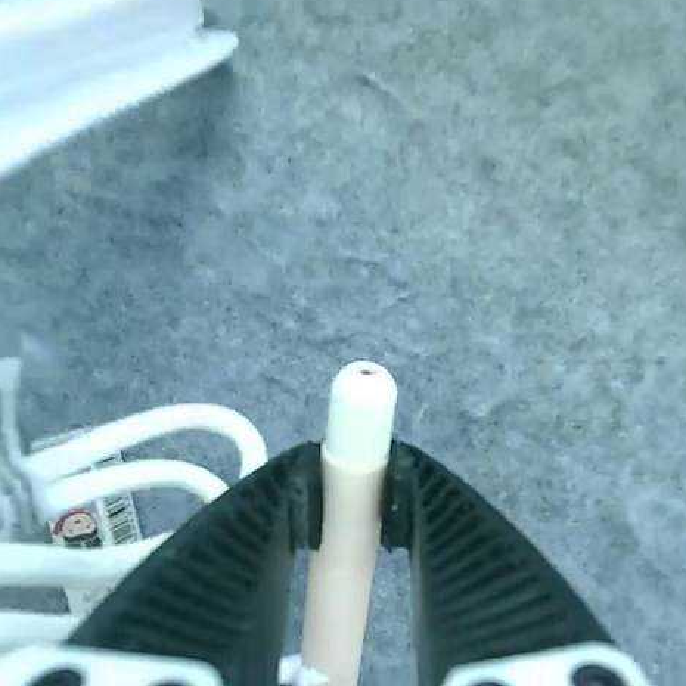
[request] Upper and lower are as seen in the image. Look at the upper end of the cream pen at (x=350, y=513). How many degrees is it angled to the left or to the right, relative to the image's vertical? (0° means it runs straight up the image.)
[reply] To the right by 8°.
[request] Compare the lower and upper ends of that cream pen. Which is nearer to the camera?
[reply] The upper end.
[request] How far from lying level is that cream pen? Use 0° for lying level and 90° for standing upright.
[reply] 13°.
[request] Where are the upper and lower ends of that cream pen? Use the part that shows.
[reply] (x=370, y=362) and (x=327, y=684)
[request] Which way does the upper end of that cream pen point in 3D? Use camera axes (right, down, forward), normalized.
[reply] x=0.12, y=-0.96, z=-0.25
